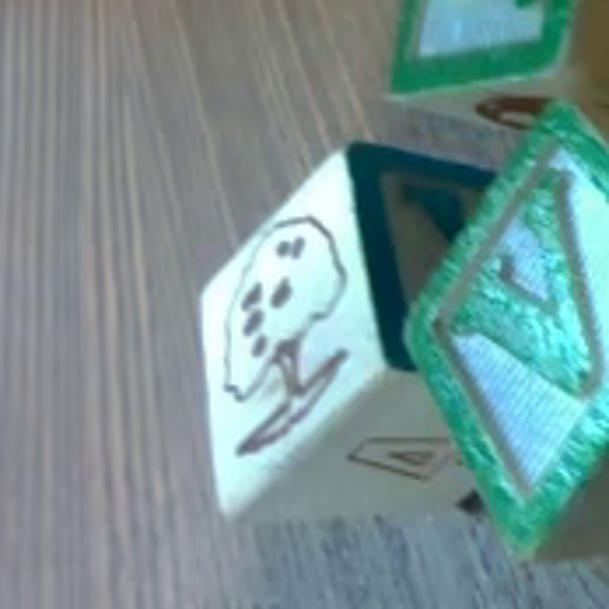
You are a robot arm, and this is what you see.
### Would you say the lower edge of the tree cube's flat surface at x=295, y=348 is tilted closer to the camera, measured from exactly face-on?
yes

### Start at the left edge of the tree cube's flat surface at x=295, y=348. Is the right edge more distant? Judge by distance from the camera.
no

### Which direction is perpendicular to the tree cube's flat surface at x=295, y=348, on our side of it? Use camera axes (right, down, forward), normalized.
[-0.86, -0.13, -0.49]

